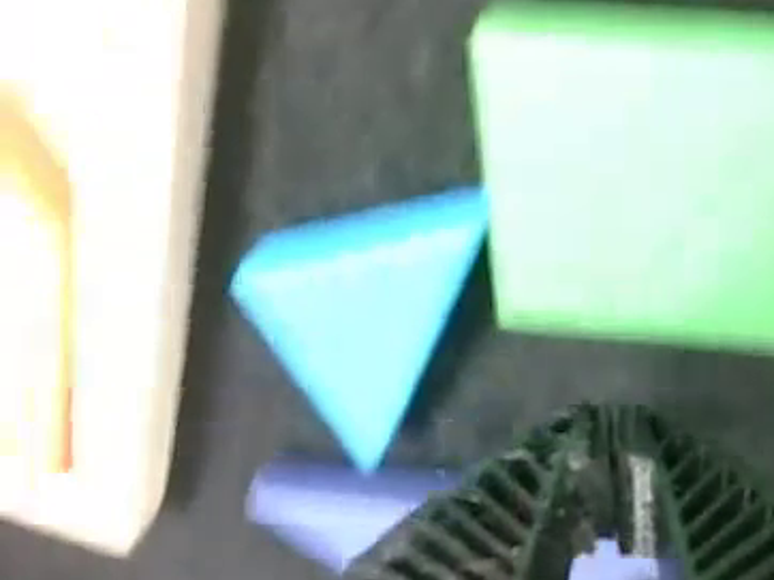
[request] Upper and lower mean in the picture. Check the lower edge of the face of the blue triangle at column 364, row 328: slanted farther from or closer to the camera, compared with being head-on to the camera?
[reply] Farther from the camera
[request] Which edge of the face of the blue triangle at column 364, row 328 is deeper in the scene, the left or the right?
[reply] The left edge
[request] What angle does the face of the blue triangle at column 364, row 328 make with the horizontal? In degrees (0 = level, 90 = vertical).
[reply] 1 deg
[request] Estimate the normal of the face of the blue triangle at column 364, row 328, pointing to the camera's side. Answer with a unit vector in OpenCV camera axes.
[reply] (-0.31, 0.55, -0.78)
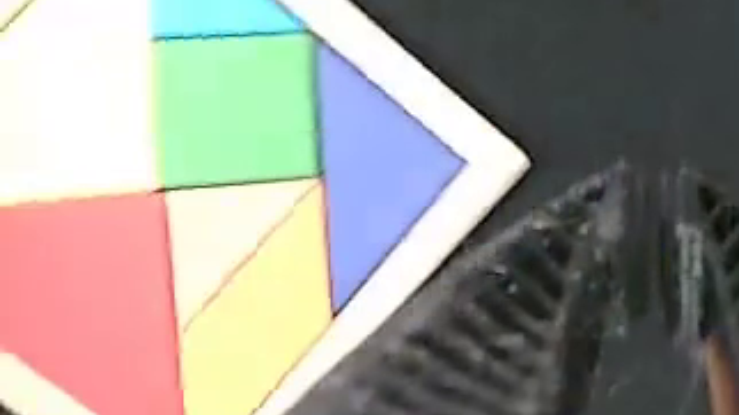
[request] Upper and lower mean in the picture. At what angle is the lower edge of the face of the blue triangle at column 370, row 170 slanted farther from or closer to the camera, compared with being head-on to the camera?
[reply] 7 deg farther from the camera
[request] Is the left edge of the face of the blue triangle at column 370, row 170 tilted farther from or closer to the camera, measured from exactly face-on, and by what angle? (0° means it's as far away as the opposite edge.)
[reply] 5 deg farther from the camera
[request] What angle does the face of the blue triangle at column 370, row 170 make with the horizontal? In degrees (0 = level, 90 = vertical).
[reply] 0 deg
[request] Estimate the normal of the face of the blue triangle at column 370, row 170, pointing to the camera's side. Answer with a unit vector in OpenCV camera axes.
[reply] (-0.08, 0.16, -0.98)
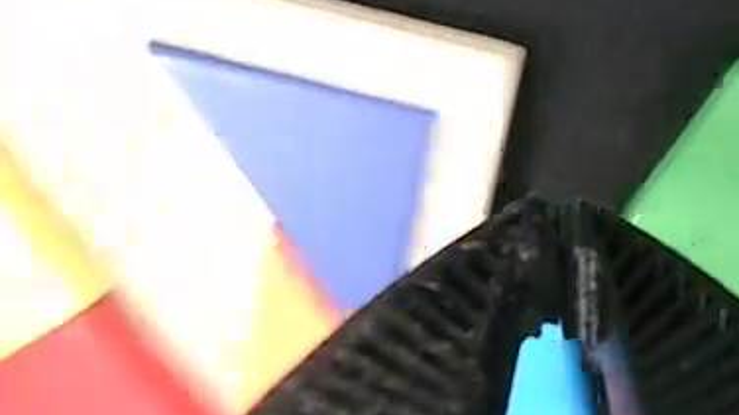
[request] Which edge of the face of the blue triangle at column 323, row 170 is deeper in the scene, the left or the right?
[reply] The left edge
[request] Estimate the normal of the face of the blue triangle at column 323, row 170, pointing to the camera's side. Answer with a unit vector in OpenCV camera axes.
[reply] (-0.28, 0.39, -0.88)
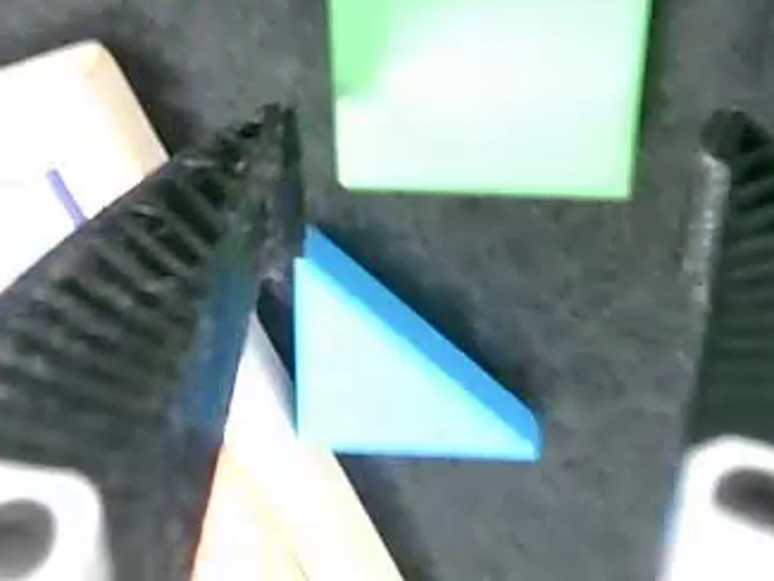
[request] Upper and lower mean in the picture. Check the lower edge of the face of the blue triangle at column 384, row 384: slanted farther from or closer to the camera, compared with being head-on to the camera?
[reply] Farther from the camera
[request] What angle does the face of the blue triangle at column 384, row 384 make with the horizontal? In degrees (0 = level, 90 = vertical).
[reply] 2 deg
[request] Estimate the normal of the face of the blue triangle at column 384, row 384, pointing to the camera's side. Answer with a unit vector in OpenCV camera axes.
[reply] (-0.07, 0.66, -0.75)
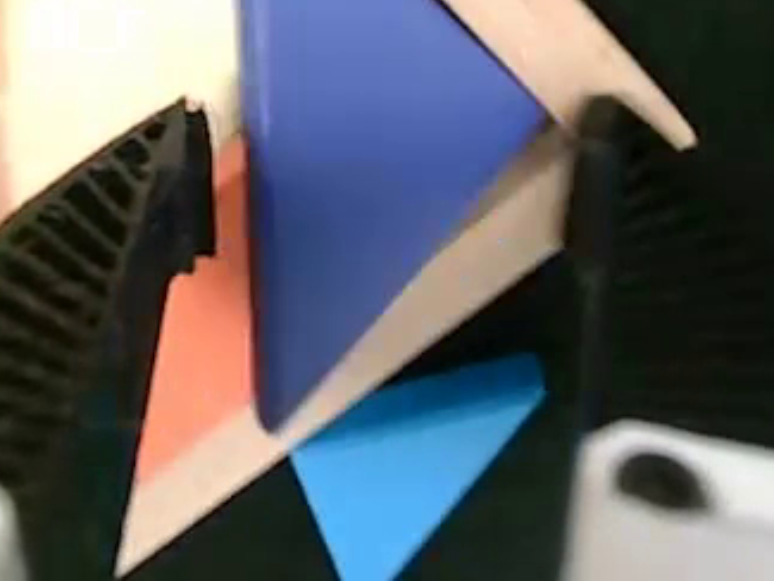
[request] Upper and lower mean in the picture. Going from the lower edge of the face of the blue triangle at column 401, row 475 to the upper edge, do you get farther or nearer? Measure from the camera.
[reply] Nearer
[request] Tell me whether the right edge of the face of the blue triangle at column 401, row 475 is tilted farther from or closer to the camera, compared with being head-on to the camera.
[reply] Farther from the camera
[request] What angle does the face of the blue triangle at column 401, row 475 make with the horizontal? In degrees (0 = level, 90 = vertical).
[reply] 2 deg
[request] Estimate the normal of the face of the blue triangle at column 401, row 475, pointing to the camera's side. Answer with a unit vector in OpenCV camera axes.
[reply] (0.12, 0.61, -0.78)
